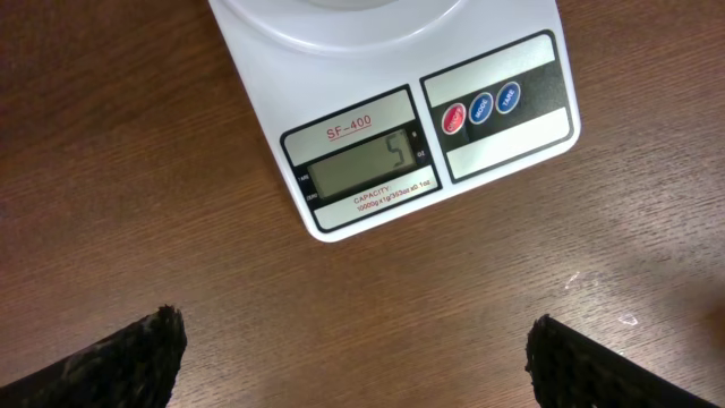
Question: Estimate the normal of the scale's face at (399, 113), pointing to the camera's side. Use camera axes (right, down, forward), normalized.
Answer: x=0.07, y=0.24, z=-0.97

